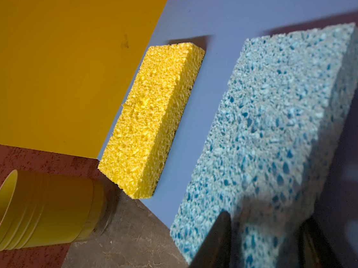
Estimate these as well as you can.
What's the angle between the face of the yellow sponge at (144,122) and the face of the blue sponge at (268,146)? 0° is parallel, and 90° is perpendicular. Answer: 5 degrees
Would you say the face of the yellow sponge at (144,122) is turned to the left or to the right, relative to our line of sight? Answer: to the left
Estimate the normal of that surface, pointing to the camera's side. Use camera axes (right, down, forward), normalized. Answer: [-0.78, -0.25, -0.57]
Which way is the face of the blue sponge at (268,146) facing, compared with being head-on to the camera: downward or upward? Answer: upward
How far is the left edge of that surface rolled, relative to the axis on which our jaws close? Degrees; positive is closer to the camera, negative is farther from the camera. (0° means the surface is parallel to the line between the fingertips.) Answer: -37
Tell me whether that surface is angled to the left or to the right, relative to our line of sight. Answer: to the left
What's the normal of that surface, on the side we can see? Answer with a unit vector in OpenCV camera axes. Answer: [-0.81, -0.29, -0.50]
